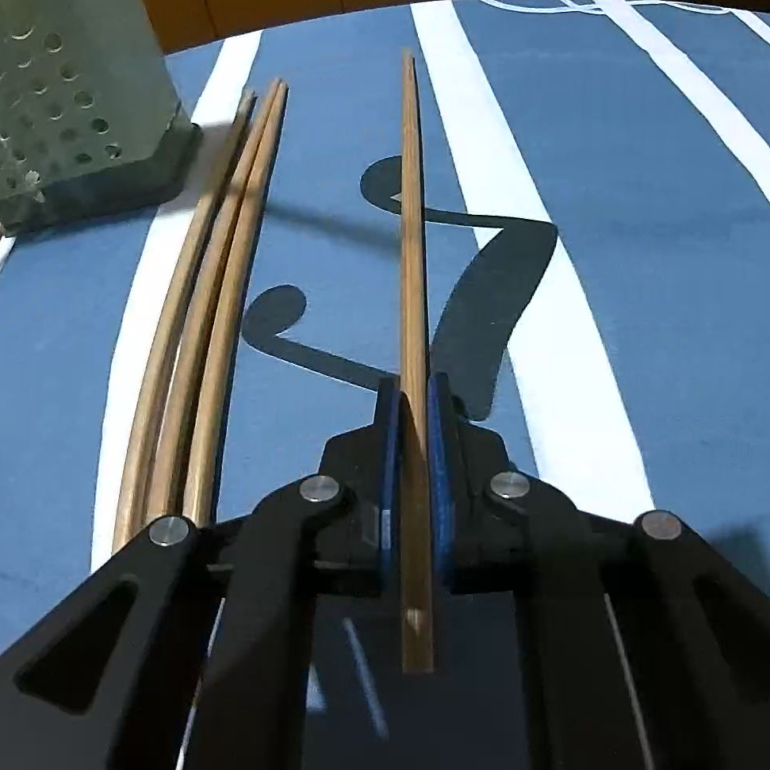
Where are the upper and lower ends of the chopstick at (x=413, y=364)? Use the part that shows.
(x=410, y=50) and (x=417, y=672)
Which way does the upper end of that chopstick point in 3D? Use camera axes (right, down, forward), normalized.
(0.02, -0.89, 0.45)
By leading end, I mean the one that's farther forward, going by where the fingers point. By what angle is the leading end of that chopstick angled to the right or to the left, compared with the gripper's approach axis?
1 deg left
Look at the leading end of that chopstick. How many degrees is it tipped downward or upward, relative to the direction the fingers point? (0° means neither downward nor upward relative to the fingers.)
35 deg up
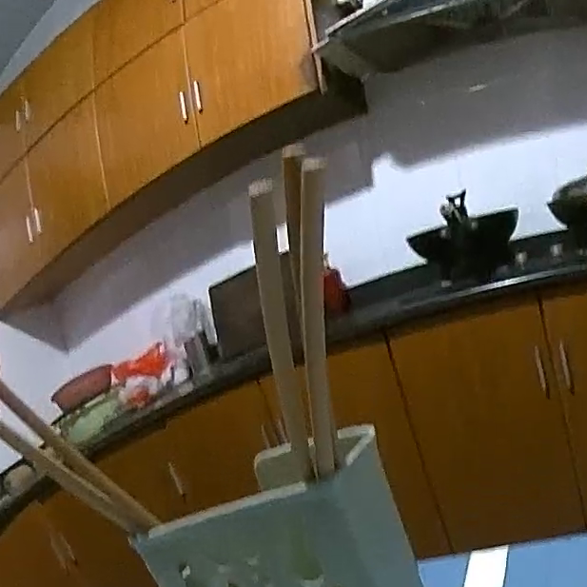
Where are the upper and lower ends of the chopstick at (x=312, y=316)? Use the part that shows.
(x=311, y=158) and (x=328, y=476)
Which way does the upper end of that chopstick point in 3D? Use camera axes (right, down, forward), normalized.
(-0.11, -0.89, -0.44)
